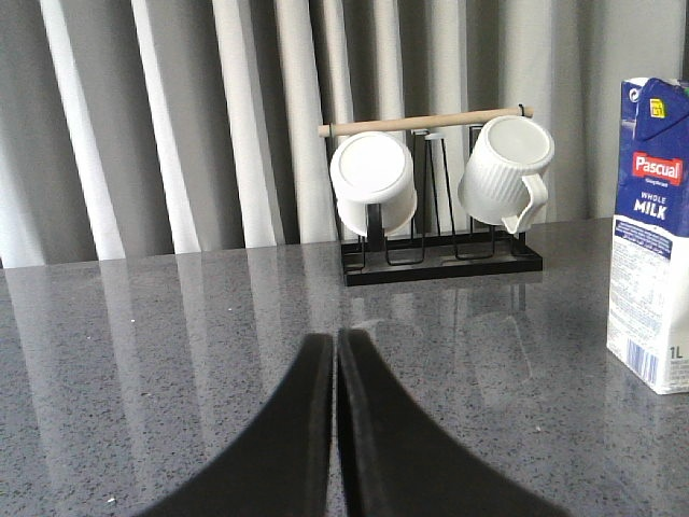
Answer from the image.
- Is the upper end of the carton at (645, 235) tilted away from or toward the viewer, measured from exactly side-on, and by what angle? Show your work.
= Ends: upper (651, 77); lower (639, 390)
Axis, lower to upper (right, down, forward): (-0.08, -0.96, -0.26)
Result: 14 degrees toward
